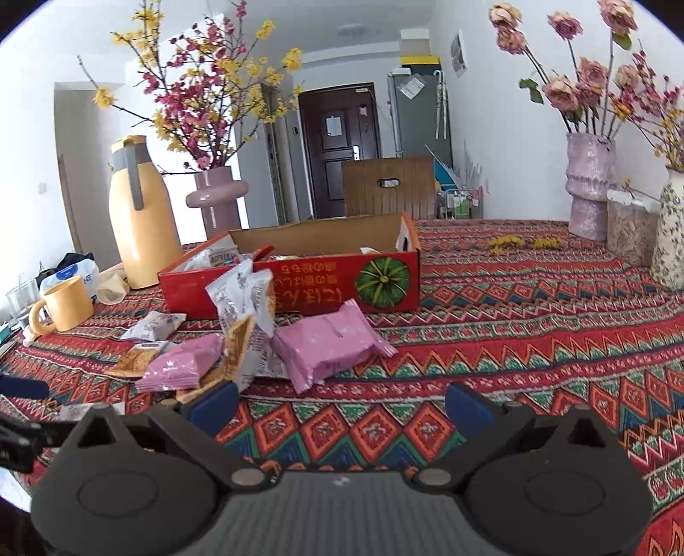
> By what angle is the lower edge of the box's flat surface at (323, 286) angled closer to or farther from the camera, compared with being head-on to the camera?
farther by 26°
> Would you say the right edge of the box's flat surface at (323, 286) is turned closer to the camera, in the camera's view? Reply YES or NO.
YES
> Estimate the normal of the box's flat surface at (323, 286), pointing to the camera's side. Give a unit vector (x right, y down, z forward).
(-0.12, 0.40, -0.91)
